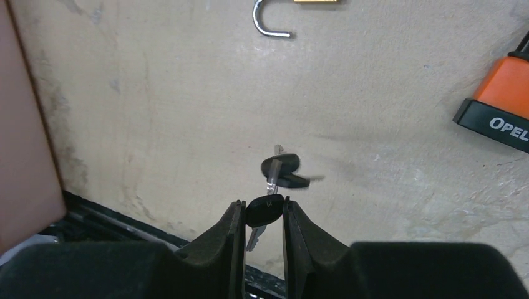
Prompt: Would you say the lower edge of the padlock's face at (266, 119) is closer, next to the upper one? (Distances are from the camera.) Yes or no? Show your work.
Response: Normal (right, down, forward): [-0.43, 0.31, -0.85]
Result: no

